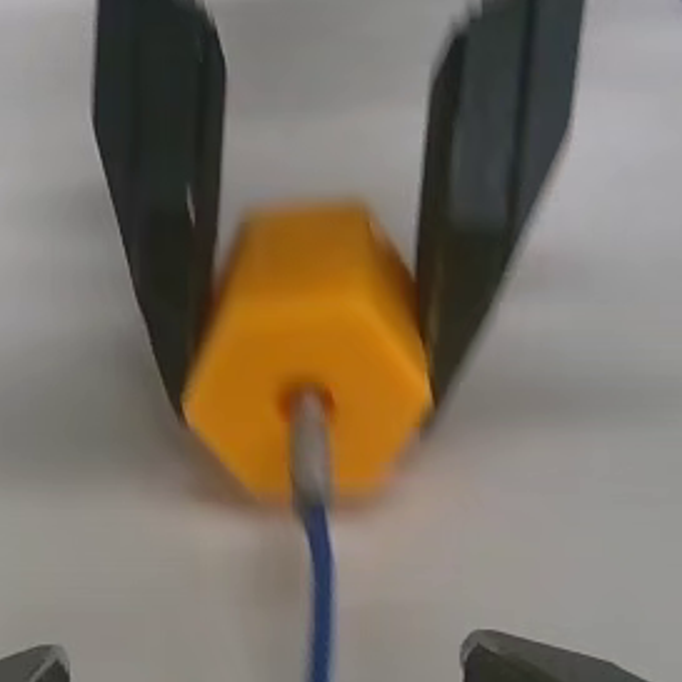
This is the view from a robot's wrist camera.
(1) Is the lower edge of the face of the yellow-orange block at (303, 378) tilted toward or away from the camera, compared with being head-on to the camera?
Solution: Away.
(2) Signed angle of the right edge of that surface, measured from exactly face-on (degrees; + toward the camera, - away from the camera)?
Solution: 2
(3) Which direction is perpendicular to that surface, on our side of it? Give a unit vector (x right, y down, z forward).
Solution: [0.00, 0.47, -0.88]
